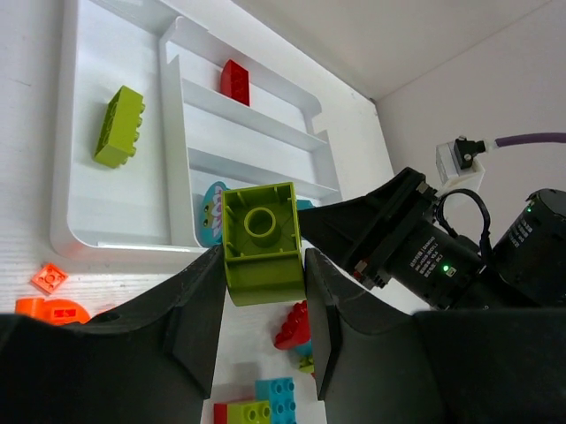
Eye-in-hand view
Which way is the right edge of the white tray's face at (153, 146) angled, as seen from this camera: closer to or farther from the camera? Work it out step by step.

Normal (right, down, forward): x=0.71, y=-0.32, z=-0.62
Result: farther

